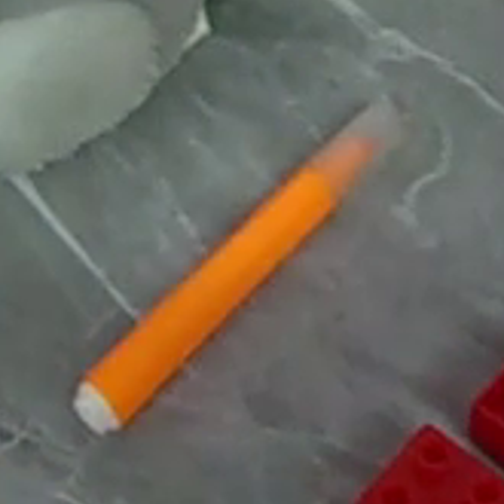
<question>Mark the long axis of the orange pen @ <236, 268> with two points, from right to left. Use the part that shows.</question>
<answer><396, 114> and <85, 424></answer>
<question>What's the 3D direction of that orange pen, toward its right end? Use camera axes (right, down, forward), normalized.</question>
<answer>(0.67, -0.62, 0.40)</answer>
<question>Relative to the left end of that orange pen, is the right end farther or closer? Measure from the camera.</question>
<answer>farther</answer>
